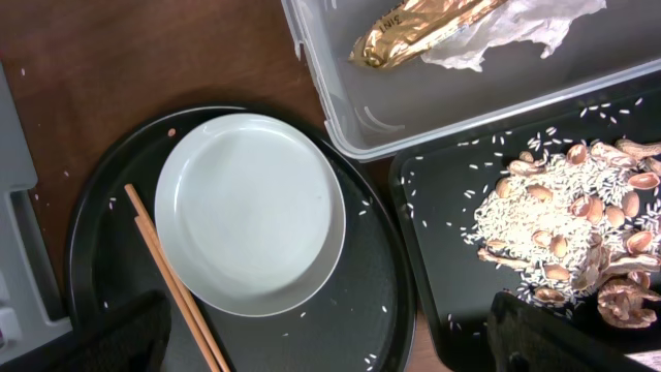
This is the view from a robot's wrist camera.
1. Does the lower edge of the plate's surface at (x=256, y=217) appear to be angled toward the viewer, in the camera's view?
no
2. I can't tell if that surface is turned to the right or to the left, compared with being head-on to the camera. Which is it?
left
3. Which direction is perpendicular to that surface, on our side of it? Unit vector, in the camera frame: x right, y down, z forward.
[-0.19, 0.09, -0.98]
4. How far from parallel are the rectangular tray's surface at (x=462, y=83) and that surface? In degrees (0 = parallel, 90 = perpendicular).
0 degrees
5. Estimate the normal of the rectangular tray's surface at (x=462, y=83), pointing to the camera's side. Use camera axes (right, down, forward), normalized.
[-0.18, 0.08, -0.98]
